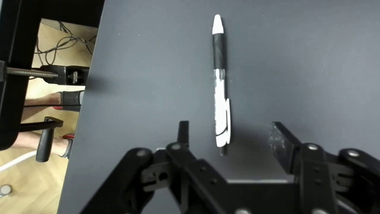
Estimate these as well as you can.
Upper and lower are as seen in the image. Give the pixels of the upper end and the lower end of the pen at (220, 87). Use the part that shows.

(217, 14) and (223, 155)

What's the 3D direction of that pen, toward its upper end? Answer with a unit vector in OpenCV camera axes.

(-0.05, -1.00, -0.02)

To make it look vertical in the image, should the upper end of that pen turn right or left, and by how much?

turn it right by 3°

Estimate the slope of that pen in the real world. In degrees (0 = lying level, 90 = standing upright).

1°

